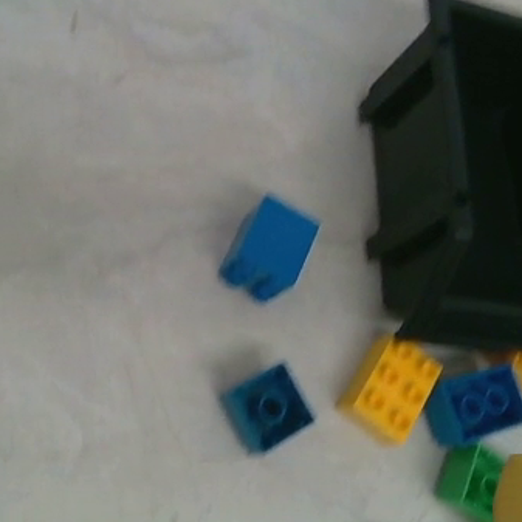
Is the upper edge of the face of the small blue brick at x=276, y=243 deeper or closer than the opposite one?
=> deeper
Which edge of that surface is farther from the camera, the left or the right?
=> right
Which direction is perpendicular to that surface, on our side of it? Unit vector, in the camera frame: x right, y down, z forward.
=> x=0.35, y=-0.32, z=-0.88
